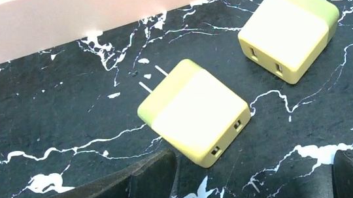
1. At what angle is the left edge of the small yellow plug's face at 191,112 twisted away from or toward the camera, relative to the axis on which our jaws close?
2 degrees away from the camera
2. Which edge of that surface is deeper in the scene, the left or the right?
the left edge
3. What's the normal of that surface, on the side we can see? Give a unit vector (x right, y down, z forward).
[-0.32, -0.25, -0.91]
